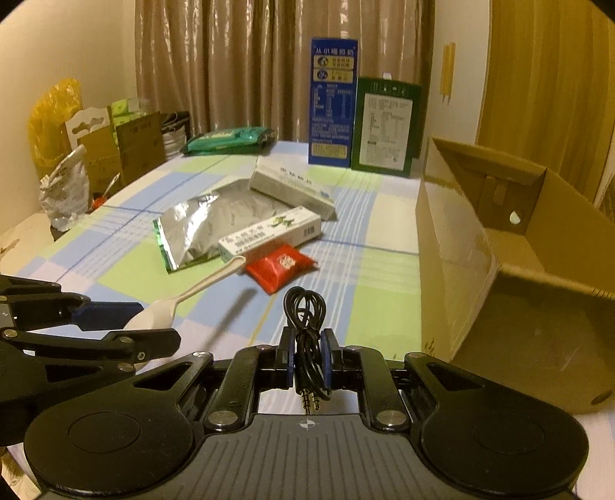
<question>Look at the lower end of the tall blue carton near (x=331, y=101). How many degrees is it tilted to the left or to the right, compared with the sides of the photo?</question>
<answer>3 degrees to the left</answer>
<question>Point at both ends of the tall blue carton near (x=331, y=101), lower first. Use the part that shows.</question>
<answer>(x=326, y=165) and (x=334, y=38)</answer>
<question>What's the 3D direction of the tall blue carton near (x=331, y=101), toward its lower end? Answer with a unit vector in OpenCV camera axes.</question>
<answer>[-0.04, 0.82, 0.57]</answer>
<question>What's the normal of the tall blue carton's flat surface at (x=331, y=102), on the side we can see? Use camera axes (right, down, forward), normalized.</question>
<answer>[-0.20, 0.55, -0.81]</answer>
